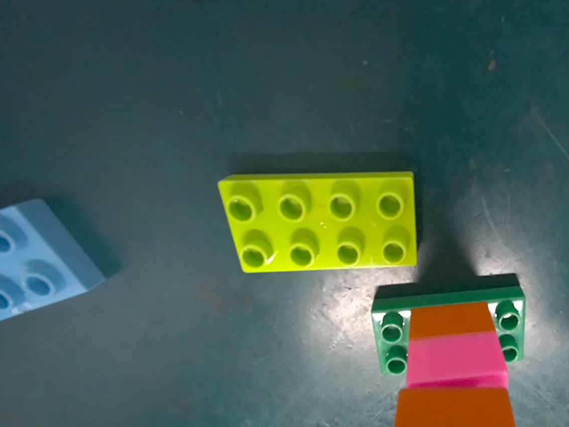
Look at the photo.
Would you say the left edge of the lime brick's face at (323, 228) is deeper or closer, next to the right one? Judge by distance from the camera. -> deeper
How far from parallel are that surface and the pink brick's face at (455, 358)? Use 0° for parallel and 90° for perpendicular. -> 83°
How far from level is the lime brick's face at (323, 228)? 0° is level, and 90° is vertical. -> 4°
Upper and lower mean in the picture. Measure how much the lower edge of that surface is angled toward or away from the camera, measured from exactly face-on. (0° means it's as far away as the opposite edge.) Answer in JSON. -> {"direction": "away", "degrees": 16}
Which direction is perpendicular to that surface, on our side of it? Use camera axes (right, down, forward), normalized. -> [-0.36, 0.24, -0.90]
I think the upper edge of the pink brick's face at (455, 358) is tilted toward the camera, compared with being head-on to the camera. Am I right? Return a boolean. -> false
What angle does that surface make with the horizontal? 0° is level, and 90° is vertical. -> 87°
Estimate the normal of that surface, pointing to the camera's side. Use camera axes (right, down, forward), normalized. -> [-0.20, -0.93, -0.31]
